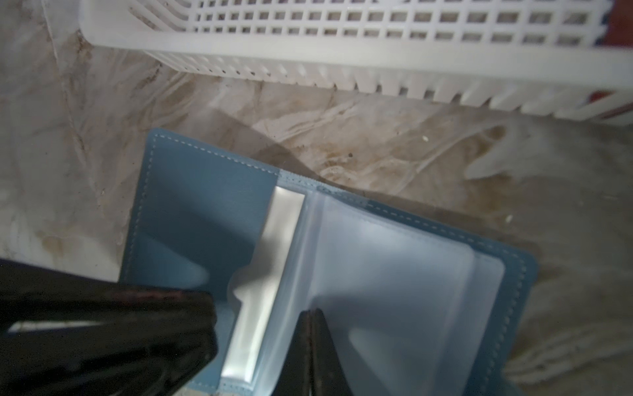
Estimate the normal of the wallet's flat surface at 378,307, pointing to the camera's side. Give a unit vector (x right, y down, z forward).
[-0.31, -0.05, -0.95]
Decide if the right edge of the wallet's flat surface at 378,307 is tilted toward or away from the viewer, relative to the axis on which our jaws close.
toward the viewer
